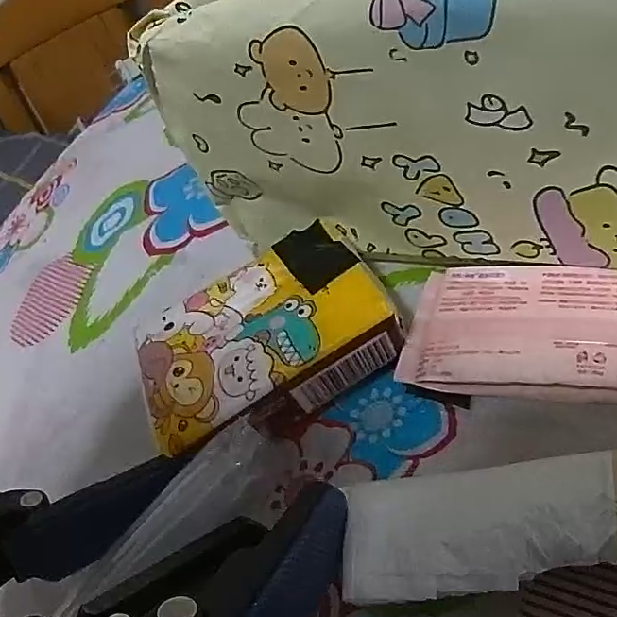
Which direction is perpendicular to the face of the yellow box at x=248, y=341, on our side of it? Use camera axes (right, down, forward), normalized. [-0.37, -0.61, -0.70]
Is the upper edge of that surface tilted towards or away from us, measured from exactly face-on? away
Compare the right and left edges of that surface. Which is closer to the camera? right
